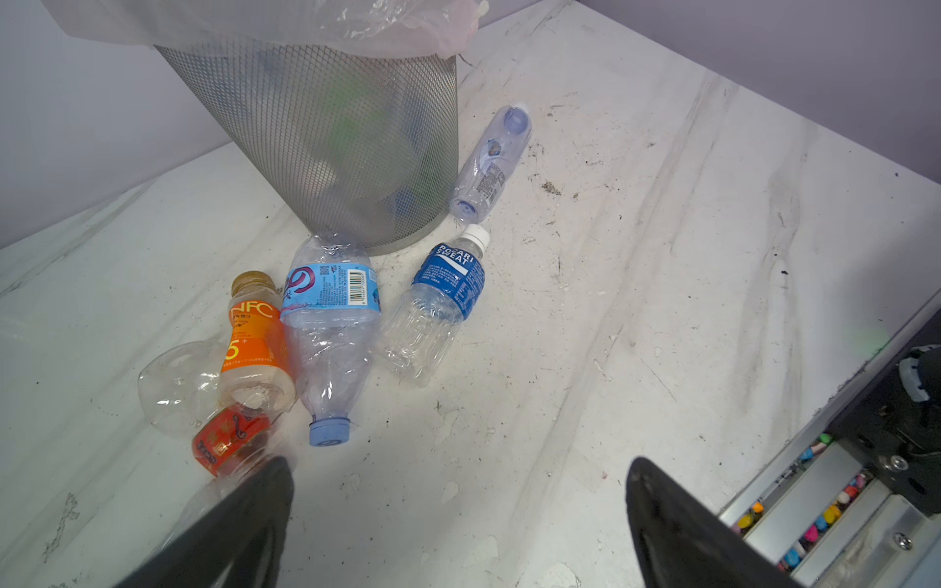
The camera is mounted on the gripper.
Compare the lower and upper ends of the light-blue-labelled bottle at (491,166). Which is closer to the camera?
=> lower
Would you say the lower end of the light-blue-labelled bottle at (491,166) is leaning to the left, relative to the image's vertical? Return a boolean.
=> true
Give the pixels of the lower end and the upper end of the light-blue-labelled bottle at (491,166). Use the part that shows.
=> (460,221) and (525,105)
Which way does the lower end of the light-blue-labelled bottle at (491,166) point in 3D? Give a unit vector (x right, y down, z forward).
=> x=-0.43, y=0.82, z=-0.38
